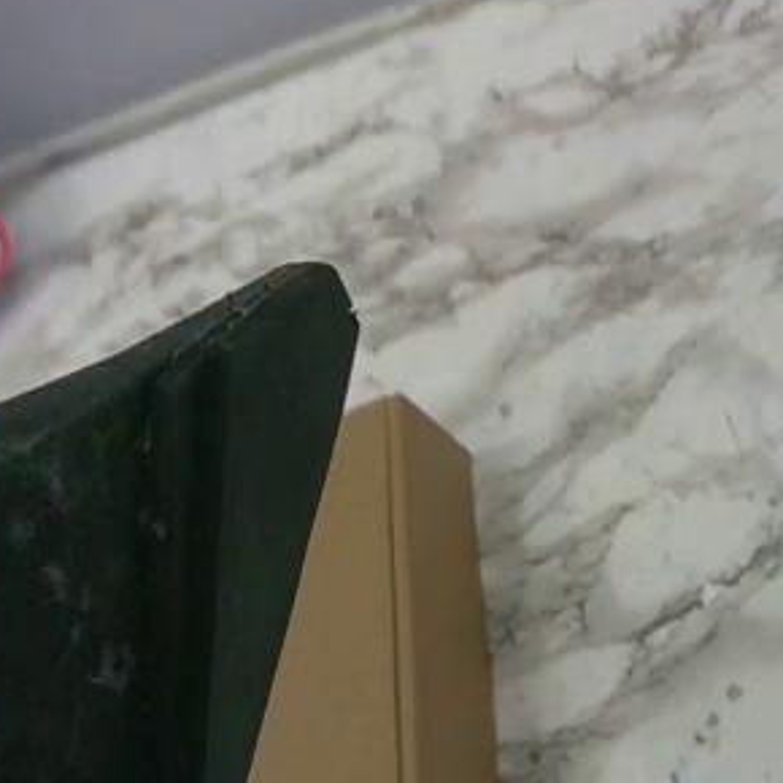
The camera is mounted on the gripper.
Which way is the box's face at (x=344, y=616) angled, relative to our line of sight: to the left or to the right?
left

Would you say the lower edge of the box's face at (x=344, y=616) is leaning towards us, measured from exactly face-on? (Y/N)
Y

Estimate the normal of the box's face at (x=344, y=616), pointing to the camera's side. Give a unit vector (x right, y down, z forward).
[-0.51, -0.47, -0.72]

